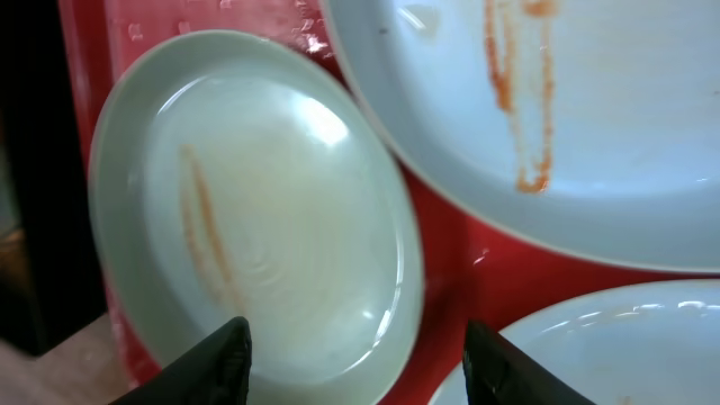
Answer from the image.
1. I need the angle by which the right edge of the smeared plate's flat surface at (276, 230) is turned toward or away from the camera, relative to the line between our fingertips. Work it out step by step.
Normal (right, down, forward): x=-0.40, y=0.18, z=-0.90
Line between the fingertips: x=1.00, y=0.01, z=0.00
Result: toward by 24 degrees
